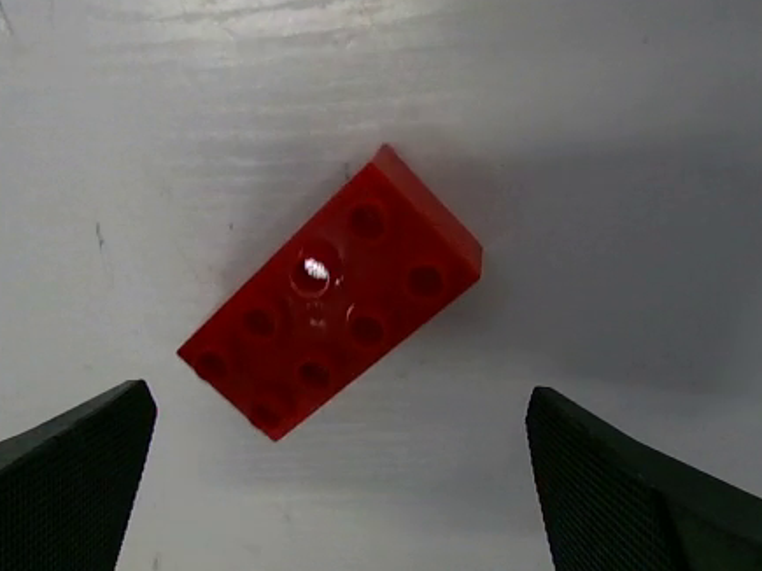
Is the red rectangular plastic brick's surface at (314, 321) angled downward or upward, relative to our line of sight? downward
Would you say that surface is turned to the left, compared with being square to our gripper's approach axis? yes
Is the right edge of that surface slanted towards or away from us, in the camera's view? towards us
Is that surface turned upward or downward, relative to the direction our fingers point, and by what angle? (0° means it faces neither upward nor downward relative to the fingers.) upward by 27°
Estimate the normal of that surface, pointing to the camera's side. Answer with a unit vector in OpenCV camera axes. x=-0.15, y=0.36, z=-0.92
